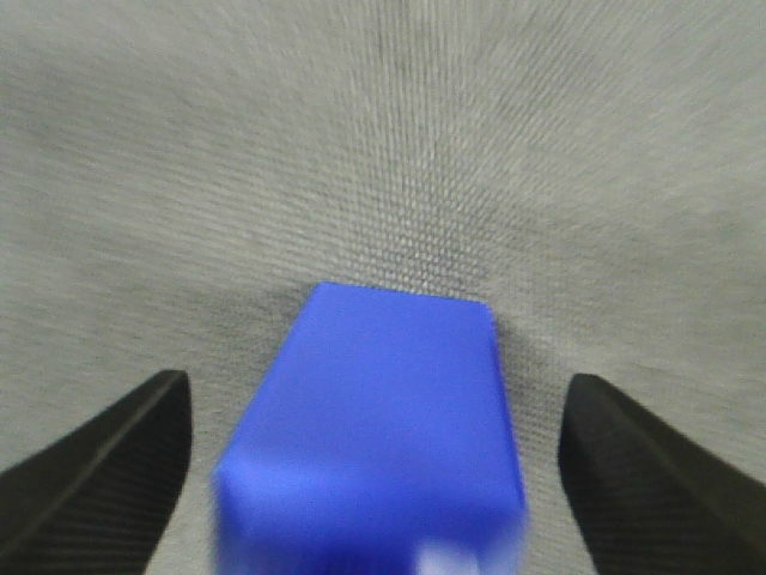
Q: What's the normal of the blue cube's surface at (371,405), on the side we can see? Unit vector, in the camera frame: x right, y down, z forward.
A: [0.08, -0.91, -0.40]
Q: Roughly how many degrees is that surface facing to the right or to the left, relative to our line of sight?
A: 7° right.
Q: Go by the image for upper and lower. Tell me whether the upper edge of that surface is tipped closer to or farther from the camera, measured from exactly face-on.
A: Farther.
